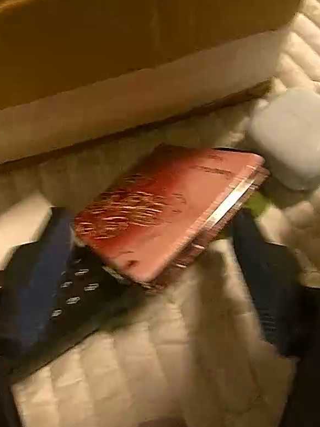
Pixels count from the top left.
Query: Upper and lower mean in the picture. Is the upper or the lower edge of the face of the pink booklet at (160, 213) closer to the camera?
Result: Lower.
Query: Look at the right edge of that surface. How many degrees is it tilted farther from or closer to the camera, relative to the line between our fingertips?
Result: Closer by 27 degrees.
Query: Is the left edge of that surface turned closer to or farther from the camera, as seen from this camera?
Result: Farther.
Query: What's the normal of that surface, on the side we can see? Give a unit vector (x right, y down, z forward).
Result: x=-0.43, y=-0.71, z=-0.57
